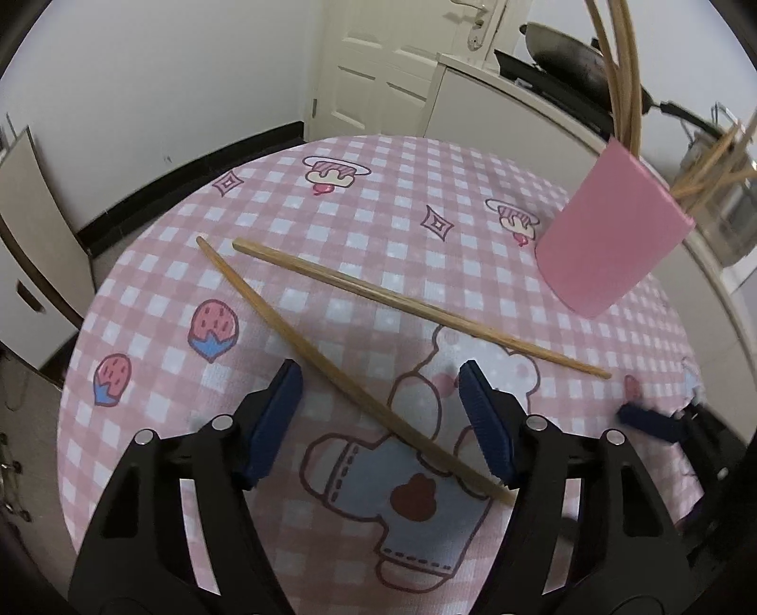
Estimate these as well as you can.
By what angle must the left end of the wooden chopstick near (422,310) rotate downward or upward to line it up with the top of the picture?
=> turn it 20 degrees down
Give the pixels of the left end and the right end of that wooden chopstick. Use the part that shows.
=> (232,241) and (610,377)
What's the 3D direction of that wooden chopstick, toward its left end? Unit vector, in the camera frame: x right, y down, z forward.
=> [-0.94, -0.34, 0.00]
